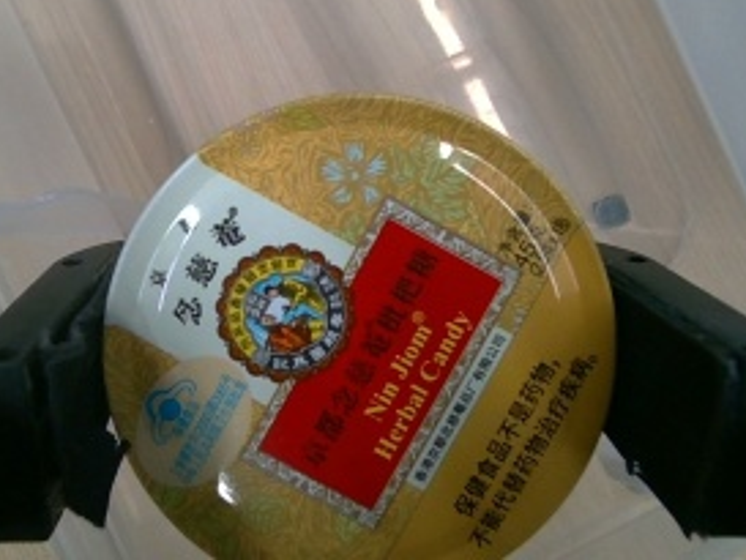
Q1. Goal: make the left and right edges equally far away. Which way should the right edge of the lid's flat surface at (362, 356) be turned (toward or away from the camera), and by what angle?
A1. Turn it 6° toward the camera.

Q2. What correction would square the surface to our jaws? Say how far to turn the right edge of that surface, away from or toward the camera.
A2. Turn it 1° away from the camera.

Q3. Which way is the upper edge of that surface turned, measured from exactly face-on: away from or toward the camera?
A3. Toward.

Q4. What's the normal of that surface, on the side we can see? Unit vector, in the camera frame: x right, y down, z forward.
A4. (0.12, 0.15, -0.98)

